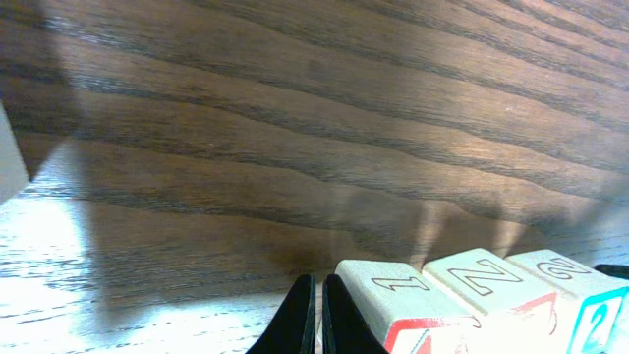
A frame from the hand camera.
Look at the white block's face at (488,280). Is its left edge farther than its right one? no
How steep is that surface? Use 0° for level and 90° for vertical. 88 deg
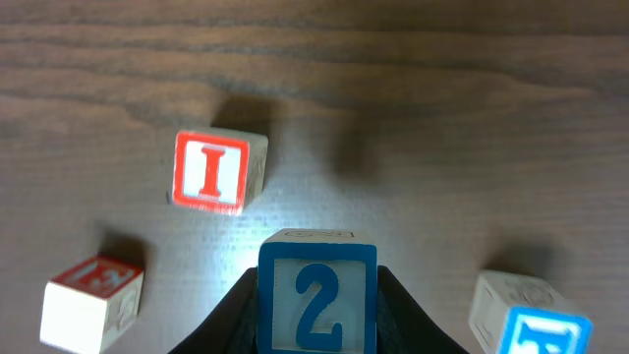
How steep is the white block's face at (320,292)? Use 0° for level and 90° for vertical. 13 deg
